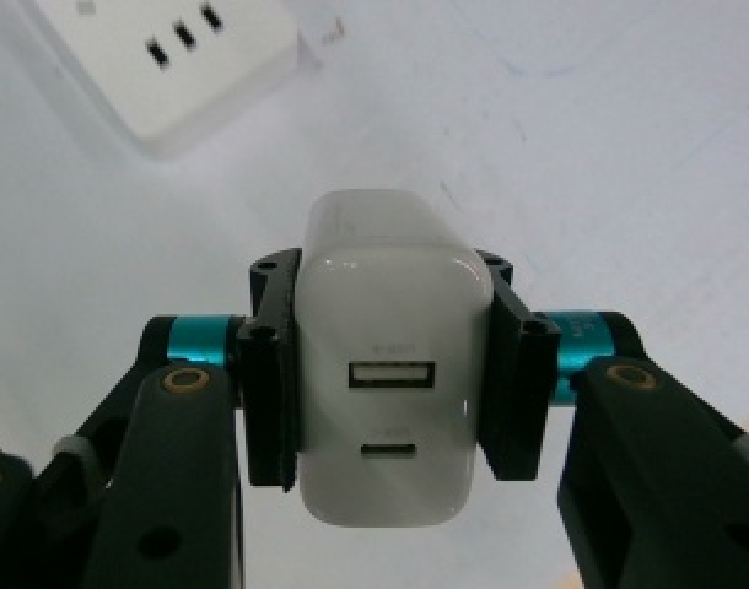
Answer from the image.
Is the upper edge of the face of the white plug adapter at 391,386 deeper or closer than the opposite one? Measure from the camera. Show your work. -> Normal (right, down, forward): x=0.10, y=0.26, z=-0.96
Result: closer
